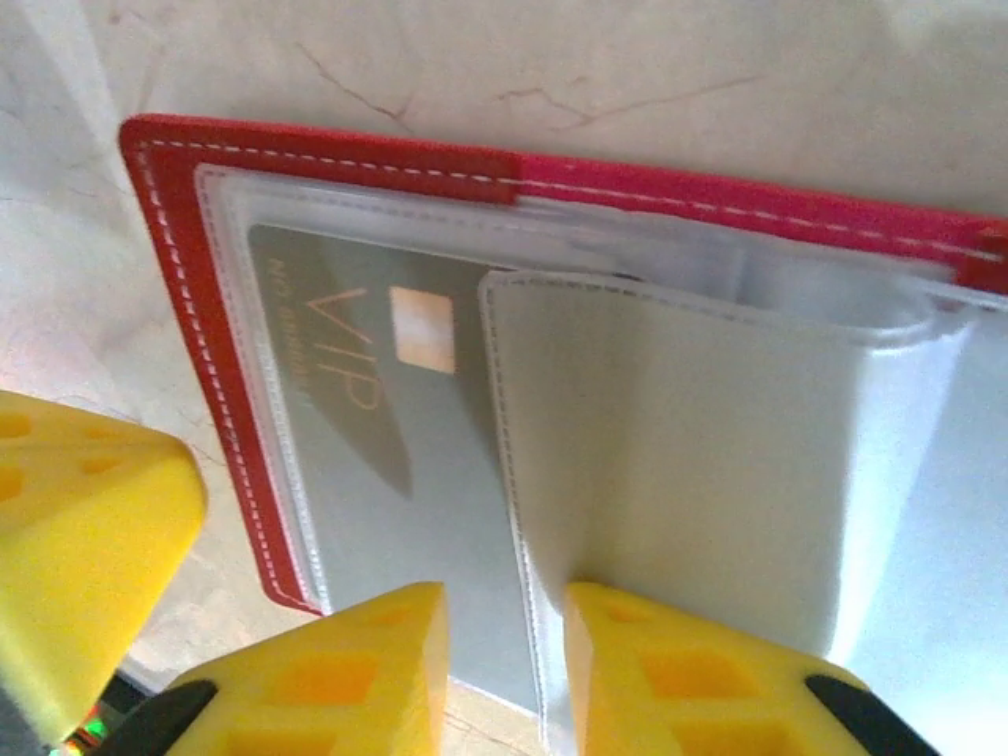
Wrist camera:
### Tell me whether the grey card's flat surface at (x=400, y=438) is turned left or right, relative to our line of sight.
left

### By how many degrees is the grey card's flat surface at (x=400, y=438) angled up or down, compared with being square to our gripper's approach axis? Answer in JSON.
{"direction": "down", "degrees": 6}

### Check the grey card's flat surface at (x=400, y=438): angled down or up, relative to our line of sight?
down

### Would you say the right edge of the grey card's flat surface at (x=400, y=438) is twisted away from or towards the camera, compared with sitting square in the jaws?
towards

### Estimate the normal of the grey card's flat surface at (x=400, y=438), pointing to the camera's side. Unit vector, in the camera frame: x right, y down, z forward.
(-0.43, 0.48, -0.77)

